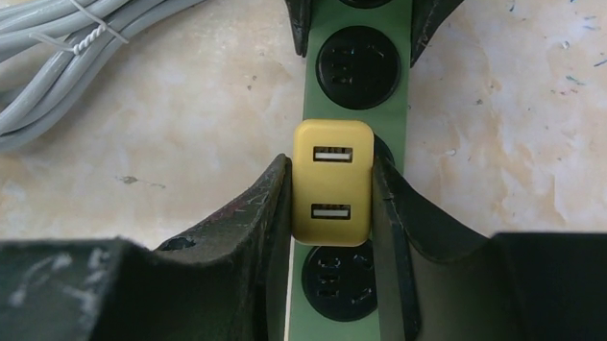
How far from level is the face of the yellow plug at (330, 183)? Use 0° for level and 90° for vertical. 1°
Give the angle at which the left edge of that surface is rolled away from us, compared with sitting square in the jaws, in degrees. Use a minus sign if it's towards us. -2
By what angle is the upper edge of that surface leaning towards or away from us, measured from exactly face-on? 9° towards
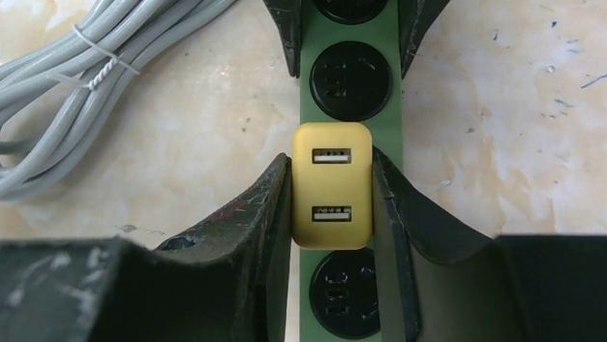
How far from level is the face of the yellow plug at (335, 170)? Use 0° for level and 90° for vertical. 1°
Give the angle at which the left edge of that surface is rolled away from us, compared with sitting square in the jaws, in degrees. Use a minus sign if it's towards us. -3
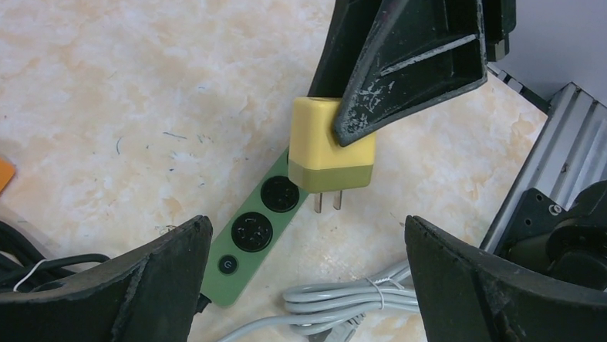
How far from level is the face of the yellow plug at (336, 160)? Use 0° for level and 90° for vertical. 41°
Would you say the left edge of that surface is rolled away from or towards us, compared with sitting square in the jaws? Towards
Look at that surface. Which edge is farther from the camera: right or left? Right
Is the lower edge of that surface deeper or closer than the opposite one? Deeper
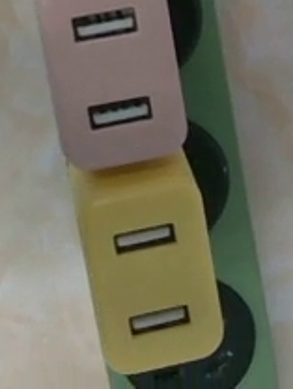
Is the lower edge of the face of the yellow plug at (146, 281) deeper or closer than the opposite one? Deeper
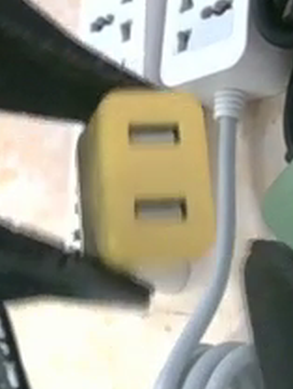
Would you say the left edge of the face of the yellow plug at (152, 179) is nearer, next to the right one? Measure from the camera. Yes
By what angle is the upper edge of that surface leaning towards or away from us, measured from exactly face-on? 12° away
